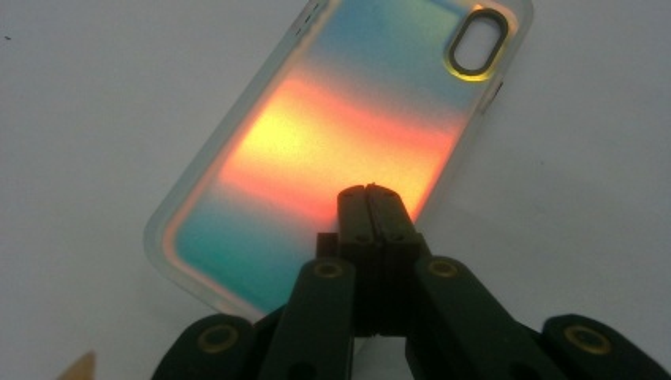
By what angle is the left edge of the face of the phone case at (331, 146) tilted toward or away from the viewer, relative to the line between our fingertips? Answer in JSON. {"direction": "none", "degrees": 0}
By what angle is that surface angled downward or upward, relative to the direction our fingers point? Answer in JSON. {"direction": "up", "degrees": 30}
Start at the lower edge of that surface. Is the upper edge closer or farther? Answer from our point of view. Farther
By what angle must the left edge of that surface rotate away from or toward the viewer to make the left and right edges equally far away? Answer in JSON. {"turn": "none", "degrees": 0}
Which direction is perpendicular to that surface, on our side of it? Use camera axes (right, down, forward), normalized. x=0.02, y=-0.21, z=-0.98
